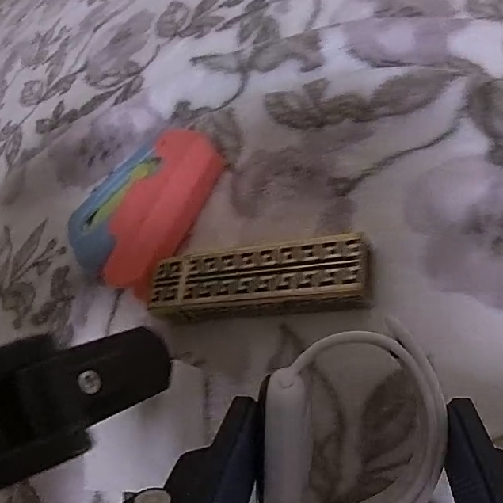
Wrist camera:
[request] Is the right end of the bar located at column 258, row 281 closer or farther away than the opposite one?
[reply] closer
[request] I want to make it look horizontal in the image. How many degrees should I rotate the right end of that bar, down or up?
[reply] turn it 6 degrees down
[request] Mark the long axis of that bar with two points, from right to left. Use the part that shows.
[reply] column 373, row 268 and column 144, row 294
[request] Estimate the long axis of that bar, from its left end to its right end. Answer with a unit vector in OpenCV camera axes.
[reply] [0.89, -0.12, -0.44]
